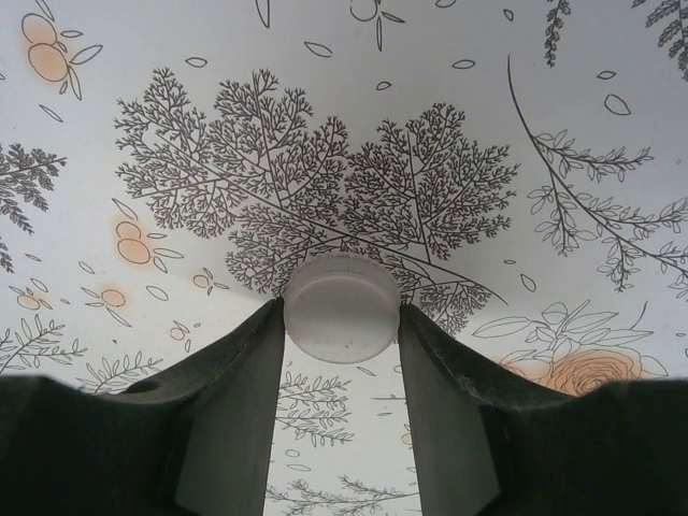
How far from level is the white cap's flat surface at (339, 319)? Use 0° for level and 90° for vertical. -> 7 degrees
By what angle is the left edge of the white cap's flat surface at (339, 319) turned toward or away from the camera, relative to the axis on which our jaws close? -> 0 degrees
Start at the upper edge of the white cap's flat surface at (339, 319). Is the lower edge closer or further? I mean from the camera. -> further
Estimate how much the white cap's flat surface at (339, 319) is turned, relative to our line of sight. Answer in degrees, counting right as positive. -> -1
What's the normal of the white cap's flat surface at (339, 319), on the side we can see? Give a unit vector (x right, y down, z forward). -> x=-0.01, y=0.40, z=-0.92
